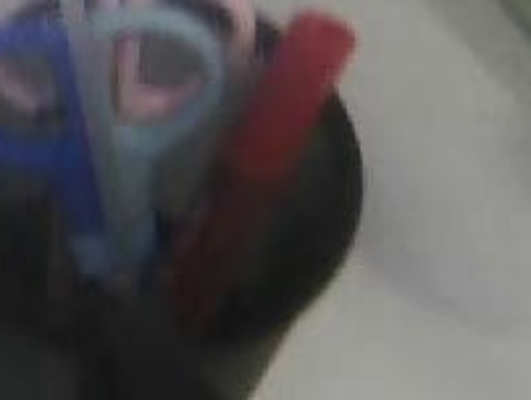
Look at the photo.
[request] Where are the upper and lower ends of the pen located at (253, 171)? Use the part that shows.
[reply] (331, 15) and (176, 327)
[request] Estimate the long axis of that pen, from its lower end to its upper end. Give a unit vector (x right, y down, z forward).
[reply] x=0.42, y=-0.84, z=-0.35
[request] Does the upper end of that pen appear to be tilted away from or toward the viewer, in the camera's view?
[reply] toward
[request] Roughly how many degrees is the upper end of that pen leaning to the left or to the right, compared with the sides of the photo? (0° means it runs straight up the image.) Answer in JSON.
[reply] {"direction": "right", "degrees": 26}
